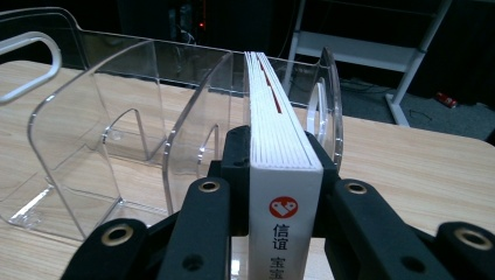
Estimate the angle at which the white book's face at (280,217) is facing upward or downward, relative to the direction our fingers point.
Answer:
4° downward
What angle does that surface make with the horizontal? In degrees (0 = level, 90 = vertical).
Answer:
72°
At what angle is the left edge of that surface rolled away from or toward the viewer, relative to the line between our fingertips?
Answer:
1° toward the viewer
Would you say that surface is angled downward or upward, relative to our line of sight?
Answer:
Downward
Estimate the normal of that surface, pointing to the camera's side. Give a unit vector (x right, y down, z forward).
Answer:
(0.02, 0.37, -0.93)
